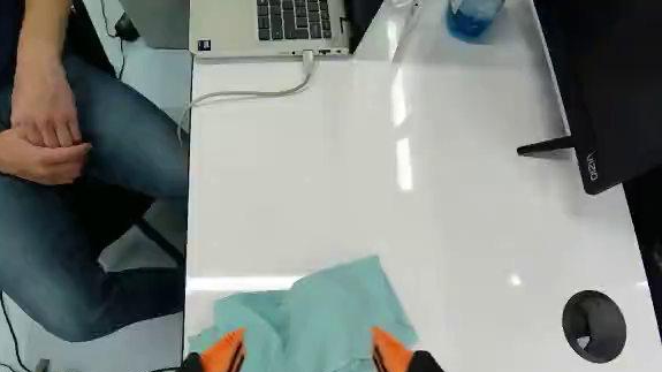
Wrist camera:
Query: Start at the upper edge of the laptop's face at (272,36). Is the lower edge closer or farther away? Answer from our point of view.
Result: closer
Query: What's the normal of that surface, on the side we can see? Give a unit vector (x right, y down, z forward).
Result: x=0.13, y=-0.47, z=-0.87
